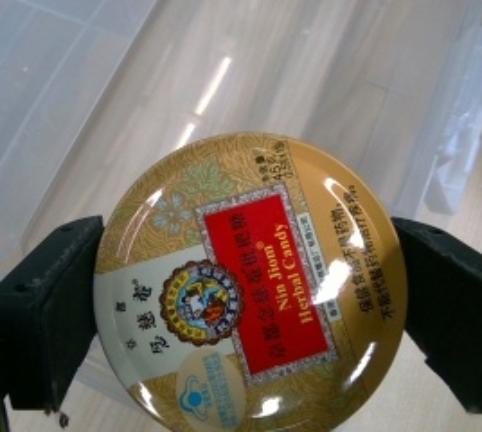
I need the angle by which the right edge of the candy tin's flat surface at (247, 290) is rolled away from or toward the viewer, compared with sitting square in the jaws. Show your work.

Normal (right, down, forward): x=0.08, y=-0.05, z=-1.00
Line between the fingertips: x=1.00, y=0.00, z=0.08
Result: 0 deg

